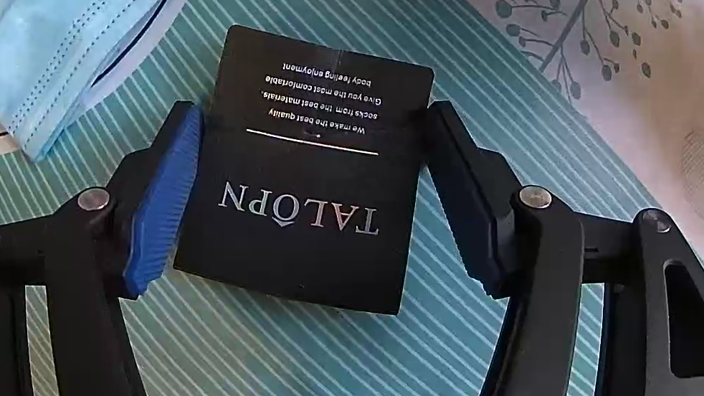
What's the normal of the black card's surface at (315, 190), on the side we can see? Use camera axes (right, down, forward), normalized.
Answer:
[0.17, 0.06, -0.98]
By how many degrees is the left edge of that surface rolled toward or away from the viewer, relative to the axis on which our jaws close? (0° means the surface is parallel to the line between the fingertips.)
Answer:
3 deg toward the viewer.
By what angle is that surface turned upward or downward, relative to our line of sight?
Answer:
3 deg downward.
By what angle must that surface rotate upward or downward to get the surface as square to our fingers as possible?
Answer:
Turn it 37 deg downward.
